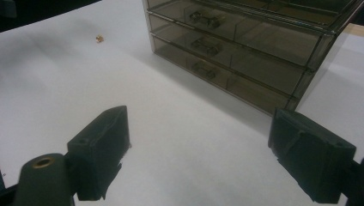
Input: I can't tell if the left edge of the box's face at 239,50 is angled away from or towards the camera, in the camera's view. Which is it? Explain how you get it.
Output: Normal (right, down, forward): (-0.70, 0.51, -0.51)
Result: Away.
